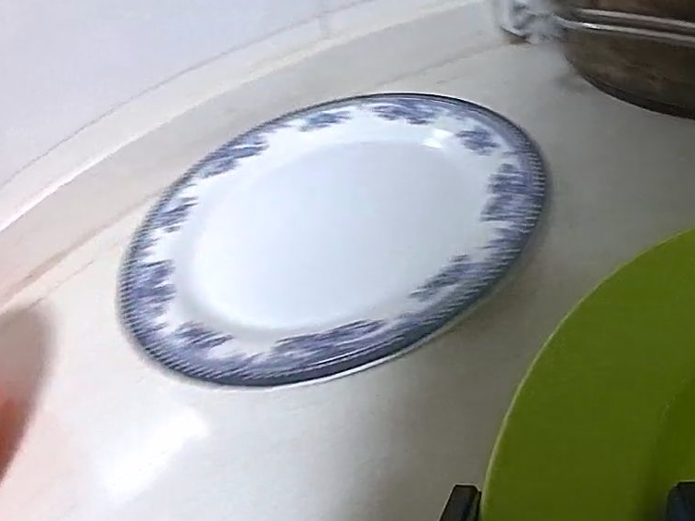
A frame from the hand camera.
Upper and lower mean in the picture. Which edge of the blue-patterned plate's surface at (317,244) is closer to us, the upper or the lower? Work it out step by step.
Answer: Normal (right, down, forward): x=-0.25, y=-0.73, z=-0.64
Result: Lower
